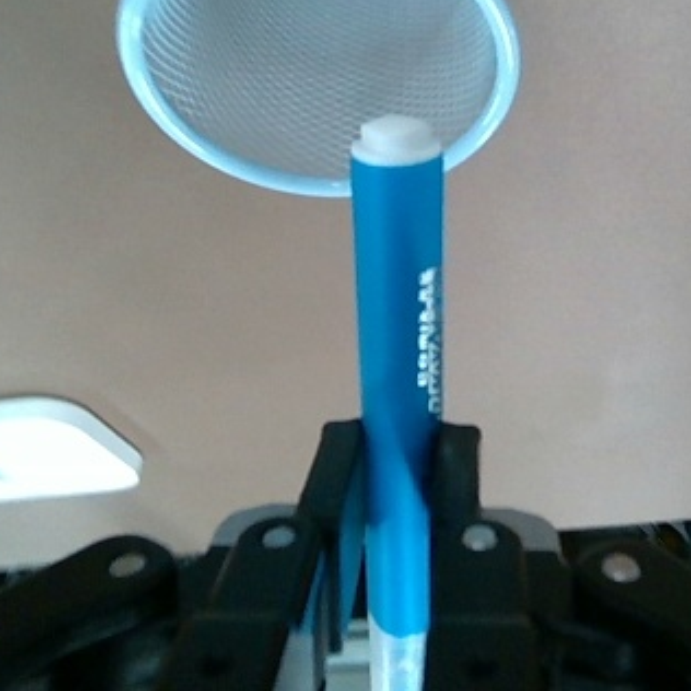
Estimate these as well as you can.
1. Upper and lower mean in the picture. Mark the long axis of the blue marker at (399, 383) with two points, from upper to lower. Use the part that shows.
(401, 116) and (396, 690)
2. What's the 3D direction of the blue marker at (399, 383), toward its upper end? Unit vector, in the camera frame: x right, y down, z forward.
[-0.03, -0.85, -0.53]
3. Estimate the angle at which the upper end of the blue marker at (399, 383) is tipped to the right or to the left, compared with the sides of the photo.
0 deg
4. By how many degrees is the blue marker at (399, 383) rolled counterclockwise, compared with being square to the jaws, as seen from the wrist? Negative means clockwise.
-3
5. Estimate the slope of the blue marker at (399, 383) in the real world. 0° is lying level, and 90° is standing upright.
30 deg
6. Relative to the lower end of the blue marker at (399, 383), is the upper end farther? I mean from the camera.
Nope
